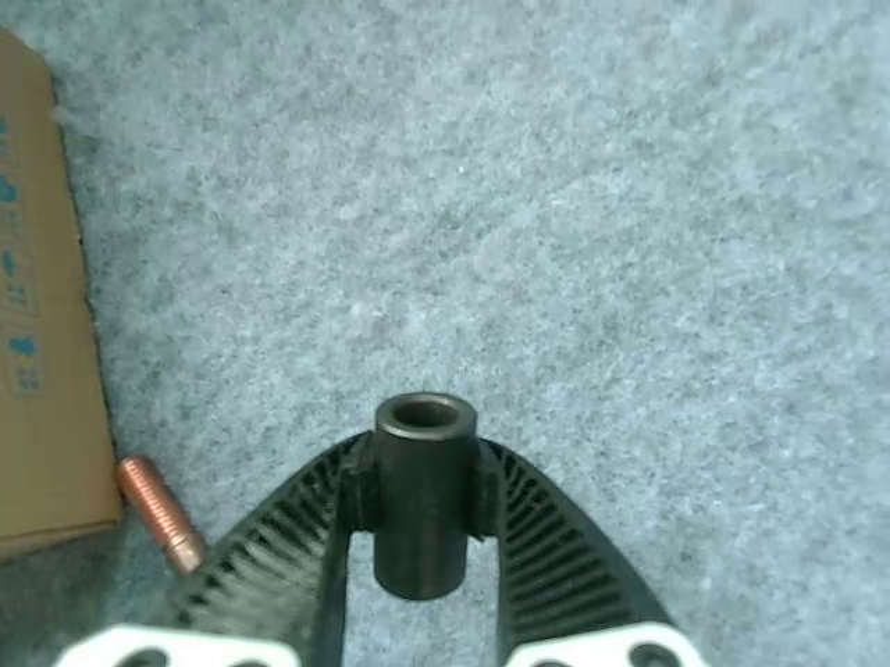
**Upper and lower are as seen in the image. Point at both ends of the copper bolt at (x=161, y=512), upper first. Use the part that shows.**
(x=126, y=457) and (x=196, y=567)

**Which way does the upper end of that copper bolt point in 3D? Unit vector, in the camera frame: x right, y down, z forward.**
(-0.64, -0.69, 0.33)

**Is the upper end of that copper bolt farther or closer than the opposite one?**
farther

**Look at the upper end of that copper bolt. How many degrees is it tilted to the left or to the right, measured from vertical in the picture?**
to the left by 33 degrees

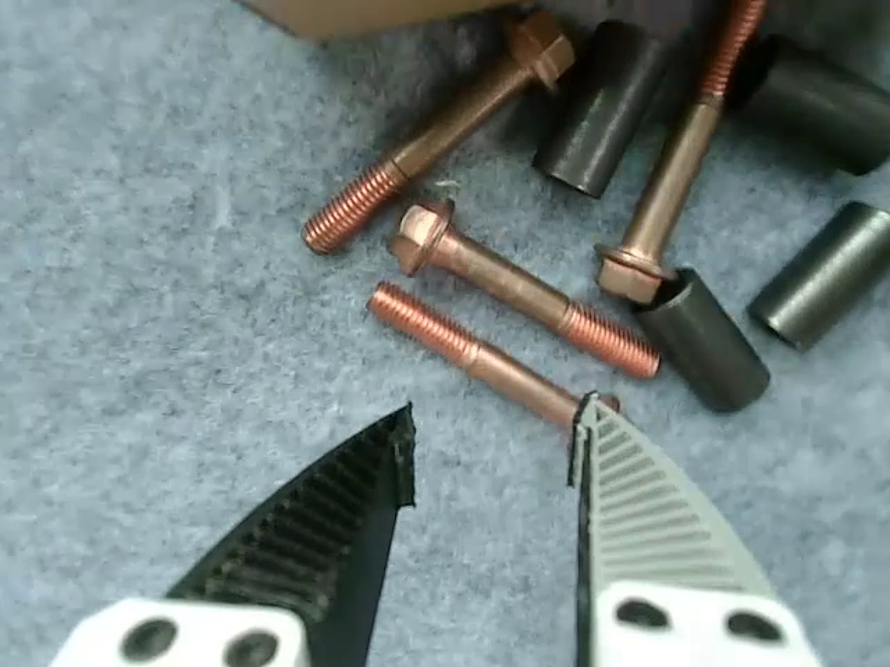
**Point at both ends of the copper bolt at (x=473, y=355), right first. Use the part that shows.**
(x=577, y=419) and (x=373, y=293)

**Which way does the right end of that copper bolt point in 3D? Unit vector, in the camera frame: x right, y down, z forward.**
(0.85, 0.52, 0.03)

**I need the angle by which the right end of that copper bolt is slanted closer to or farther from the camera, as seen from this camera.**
farther from the camera by 5 degrees

